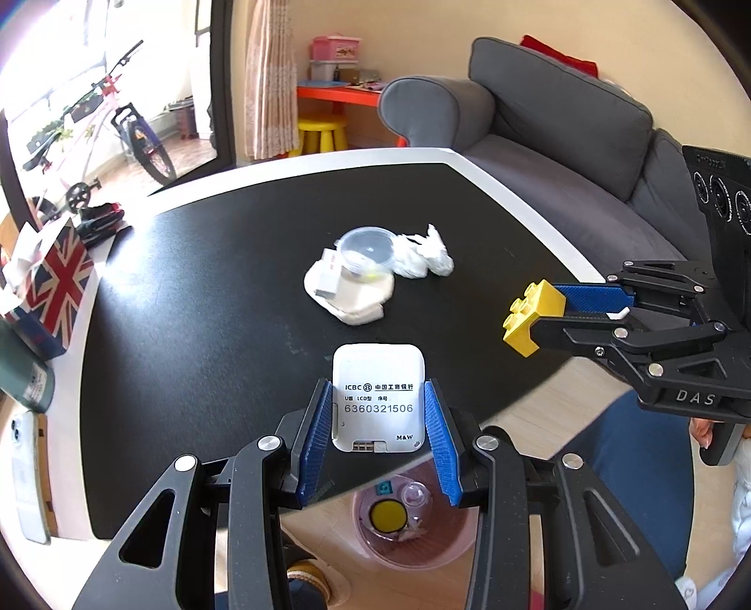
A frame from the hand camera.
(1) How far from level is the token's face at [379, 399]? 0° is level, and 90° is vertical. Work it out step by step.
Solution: Normal (right, down, forward): x=0.01, y=-0.36, z=-0.93
Up: x=0.11, y=-0.64, z=-0.76
Result: 20 deg
